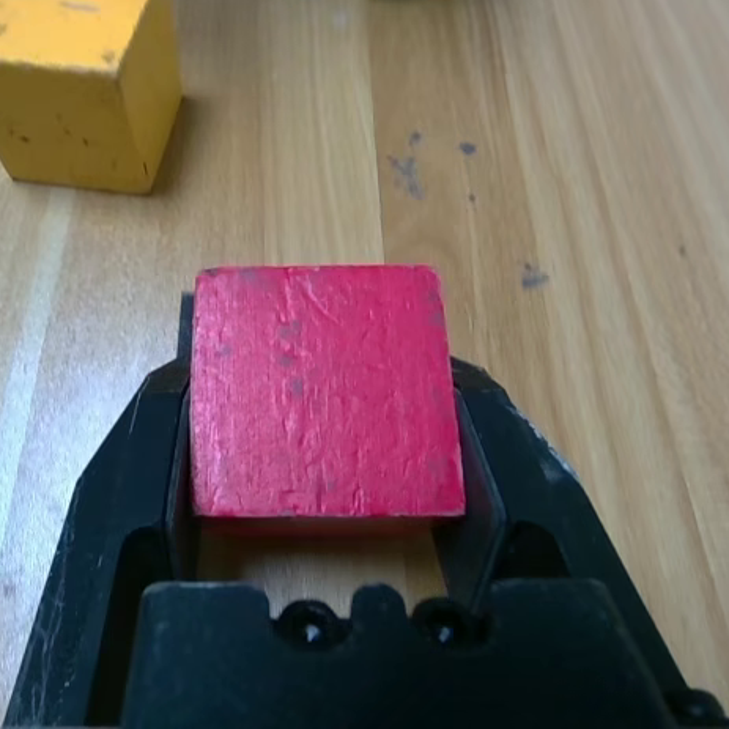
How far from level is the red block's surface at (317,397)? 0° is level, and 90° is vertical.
8°
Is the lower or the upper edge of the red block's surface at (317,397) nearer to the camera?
Lower
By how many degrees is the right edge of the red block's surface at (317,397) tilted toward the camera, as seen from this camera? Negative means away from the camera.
-3
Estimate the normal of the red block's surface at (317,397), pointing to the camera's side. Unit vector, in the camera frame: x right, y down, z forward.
x=0.12, y=-0.31, z=-0.95
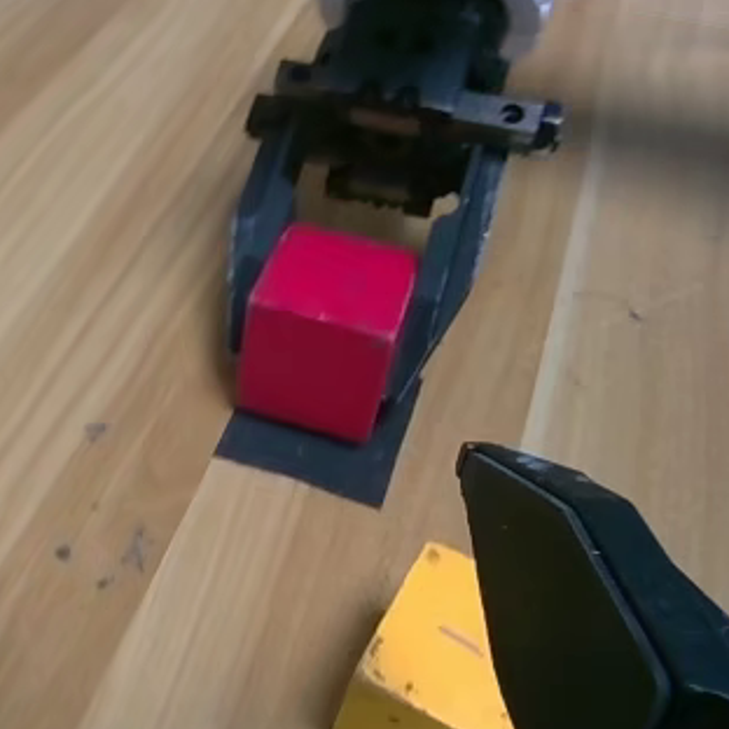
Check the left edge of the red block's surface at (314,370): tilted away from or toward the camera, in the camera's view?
Away
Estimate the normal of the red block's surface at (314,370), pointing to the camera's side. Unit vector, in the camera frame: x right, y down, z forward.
x=-0.22, y=0.62, z=-0.76
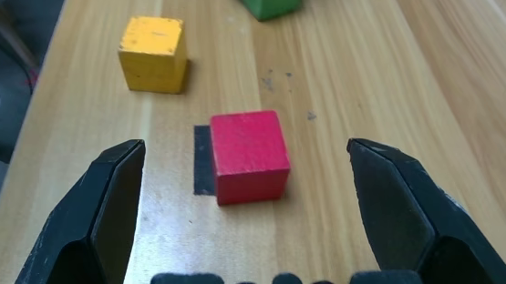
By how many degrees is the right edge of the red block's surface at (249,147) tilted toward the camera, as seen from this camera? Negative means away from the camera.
-7
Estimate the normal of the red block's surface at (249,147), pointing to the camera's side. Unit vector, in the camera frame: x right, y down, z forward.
x=0.11, y=-0.49, z=-0.86
